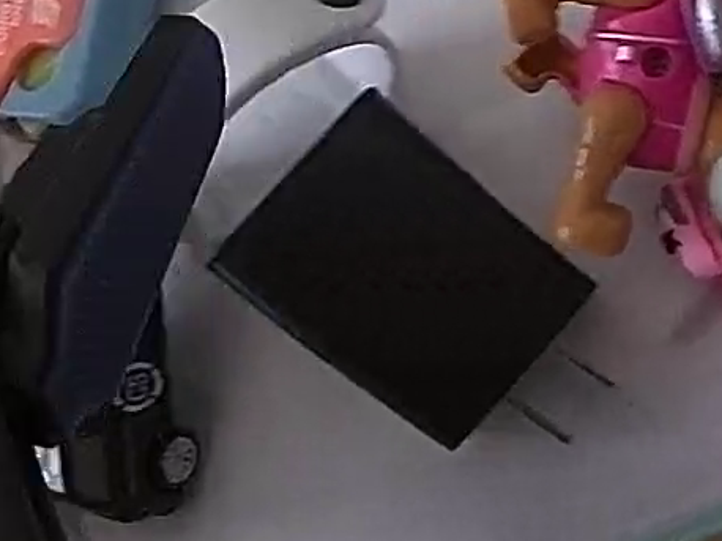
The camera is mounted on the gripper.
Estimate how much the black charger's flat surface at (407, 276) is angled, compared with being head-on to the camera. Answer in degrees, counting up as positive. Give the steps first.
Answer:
Normal (right, down, forward): [-0.07, 0.06, -1.00]
Result: -4
